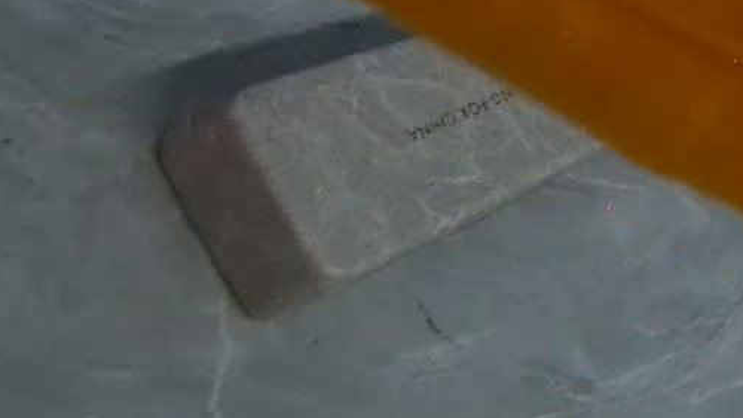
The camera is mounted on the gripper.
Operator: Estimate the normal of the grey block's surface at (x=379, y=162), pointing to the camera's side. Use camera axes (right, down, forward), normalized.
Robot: (0.53, -0.36, -0.77)
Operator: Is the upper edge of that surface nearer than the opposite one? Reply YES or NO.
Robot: NO
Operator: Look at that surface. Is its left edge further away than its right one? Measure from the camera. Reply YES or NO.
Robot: NO
